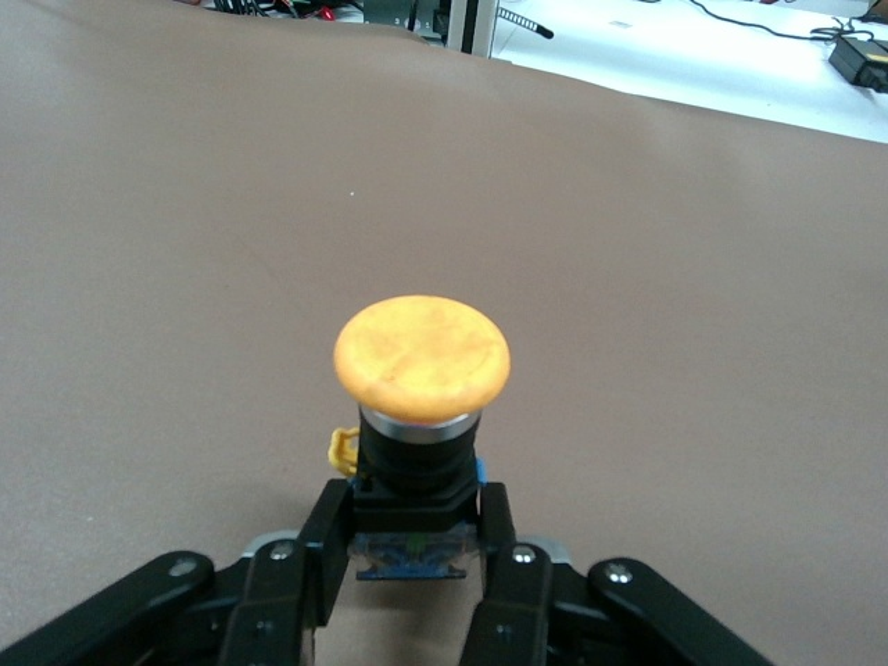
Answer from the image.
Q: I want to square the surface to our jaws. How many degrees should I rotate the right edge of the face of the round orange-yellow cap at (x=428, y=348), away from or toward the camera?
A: Turn it 3° toward the camera.
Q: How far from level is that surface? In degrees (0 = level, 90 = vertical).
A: 5°.
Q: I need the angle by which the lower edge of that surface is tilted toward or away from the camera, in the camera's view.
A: 48° toward the camera.
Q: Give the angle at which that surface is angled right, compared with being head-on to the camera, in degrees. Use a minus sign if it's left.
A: 1
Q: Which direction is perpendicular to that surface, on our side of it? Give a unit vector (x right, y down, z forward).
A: x=0.03, y=-0.76, z=-0.65
